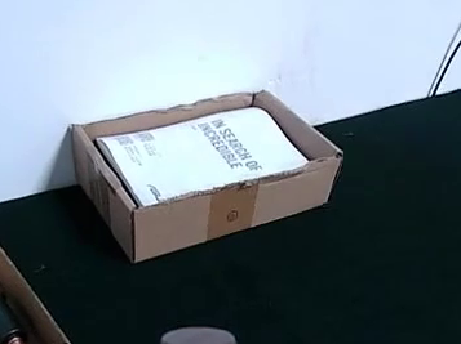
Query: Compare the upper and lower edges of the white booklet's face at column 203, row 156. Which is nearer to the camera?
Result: the lower edge
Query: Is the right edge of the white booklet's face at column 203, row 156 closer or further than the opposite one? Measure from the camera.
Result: further
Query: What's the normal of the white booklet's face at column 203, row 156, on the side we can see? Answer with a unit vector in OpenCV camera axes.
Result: (0.13, -0.80, -0.59)
